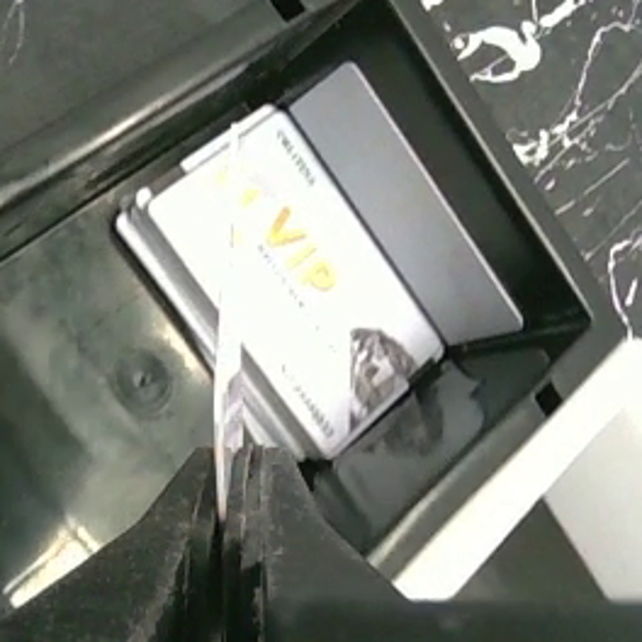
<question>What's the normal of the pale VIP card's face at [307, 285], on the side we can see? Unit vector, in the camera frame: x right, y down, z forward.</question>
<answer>(0.45, -0.13, -0.88)</answer>
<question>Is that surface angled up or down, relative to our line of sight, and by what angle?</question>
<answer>Up by 11°.</answer>
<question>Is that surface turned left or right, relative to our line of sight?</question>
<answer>Right.</answer>
